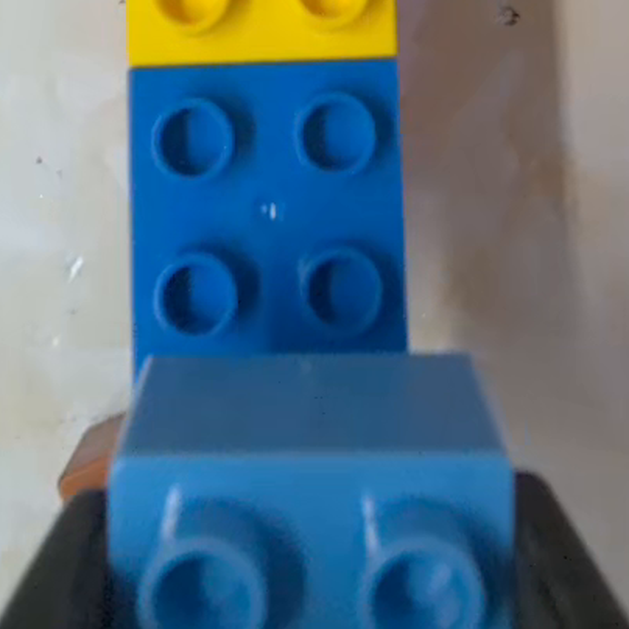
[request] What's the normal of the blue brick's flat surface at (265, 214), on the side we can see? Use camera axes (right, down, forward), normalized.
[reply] x=0.07, y=0.26, z=-0.96
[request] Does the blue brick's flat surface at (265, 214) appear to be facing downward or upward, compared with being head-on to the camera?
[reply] Down
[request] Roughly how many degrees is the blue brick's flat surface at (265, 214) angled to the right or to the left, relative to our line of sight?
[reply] Right by 1°
